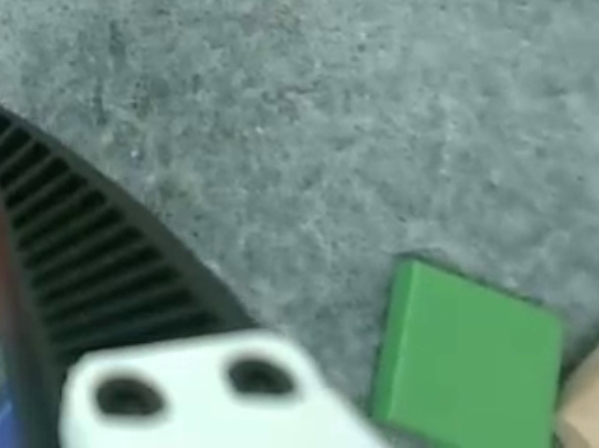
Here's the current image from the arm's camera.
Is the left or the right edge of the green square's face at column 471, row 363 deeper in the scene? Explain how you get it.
Normal (right, down, forward): (0.36, -0.15, -0.92)
Result: right
